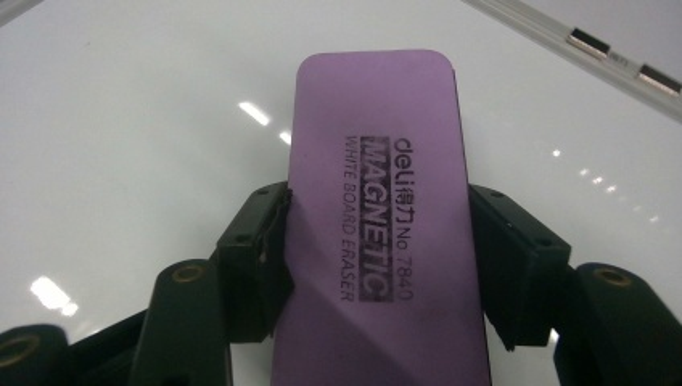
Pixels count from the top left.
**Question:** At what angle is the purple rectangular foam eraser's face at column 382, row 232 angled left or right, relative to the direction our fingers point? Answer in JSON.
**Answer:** {"direction": "left", "degrees": 7}

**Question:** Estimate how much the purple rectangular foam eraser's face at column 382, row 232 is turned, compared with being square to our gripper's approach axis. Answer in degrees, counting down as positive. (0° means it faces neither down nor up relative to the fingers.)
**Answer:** -37

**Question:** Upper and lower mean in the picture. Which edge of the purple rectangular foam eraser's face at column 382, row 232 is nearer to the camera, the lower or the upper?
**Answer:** Lower

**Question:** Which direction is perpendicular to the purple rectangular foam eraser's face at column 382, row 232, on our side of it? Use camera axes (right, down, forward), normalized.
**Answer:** (-0.09, -0.32, -0.94)

